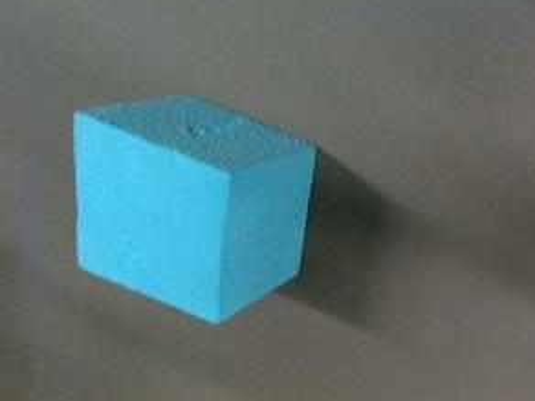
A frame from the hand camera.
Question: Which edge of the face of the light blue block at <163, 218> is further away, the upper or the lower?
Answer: Lower

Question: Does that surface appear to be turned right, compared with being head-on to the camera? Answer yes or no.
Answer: No

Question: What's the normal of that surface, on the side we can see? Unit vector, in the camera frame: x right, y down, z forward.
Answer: [-0.54, 0.25, -0.80]

